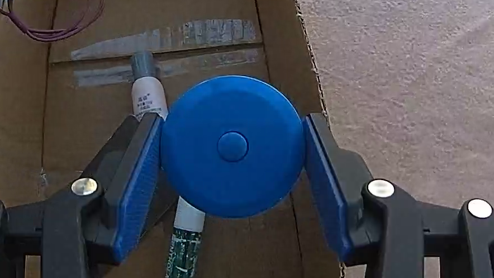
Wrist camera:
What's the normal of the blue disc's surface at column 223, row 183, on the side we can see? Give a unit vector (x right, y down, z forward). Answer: [-0.01, 0.01, -1.00]
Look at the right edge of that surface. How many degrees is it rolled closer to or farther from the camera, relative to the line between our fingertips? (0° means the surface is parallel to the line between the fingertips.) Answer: 3° closer to the camera
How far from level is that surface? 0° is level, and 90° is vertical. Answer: 14°
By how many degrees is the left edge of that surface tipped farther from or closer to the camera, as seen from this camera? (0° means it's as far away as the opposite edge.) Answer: 4° farther from the camera
